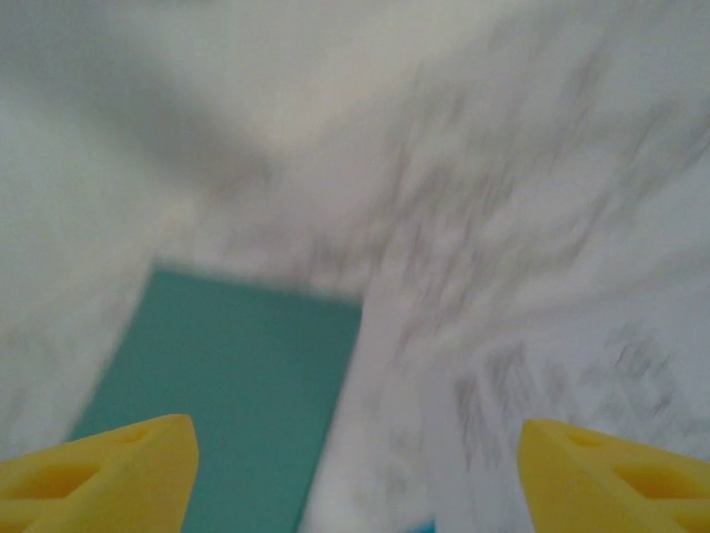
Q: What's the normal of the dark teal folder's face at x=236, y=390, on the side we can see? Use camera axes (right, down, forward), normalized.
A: [-0.44, -0.35, -0.83]
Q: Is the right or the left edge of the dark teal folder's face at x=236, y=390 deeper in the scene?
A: Left.
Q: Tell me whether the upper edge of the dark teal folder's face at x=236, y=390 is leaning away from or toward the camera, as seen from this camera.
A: Away.
